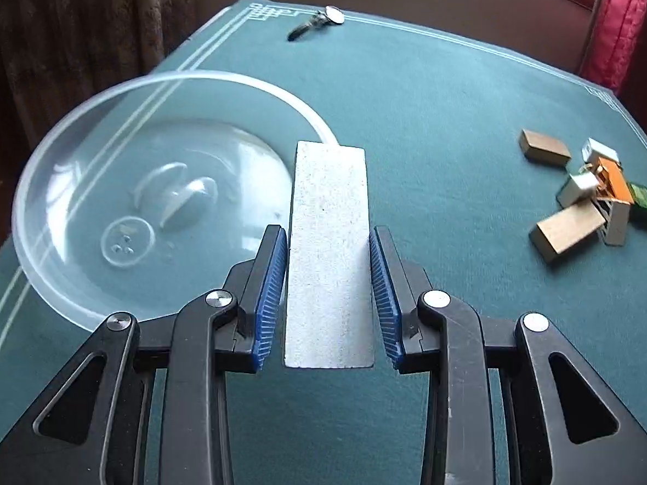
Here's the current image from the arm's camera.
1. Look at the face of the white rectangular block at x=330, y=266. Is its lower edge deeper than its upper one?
no
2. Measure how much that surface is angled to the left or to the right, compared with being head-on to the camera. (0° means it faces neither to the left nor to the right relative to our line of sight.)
to the right by 8°
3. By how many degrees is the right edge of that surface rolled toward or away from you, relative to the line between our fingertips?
away from me by 6°
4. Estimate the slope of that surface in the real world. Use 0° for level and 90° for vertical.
12°
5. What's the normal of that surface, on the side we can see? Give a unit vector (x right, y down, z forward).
[0.11, -0.35, -0.93]
